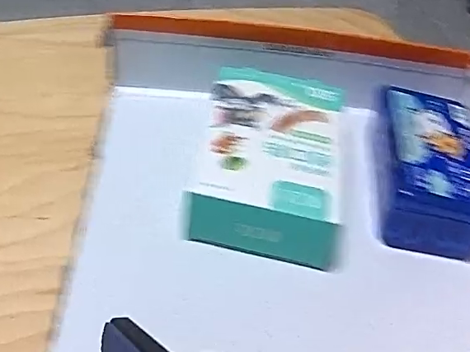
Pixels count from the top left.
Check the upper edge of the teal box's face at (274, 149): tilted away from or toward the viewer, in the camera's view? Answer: Away.
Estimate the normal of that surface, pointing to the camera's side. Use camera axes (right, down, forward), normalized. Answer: (0.12, -0.71, -0.69)
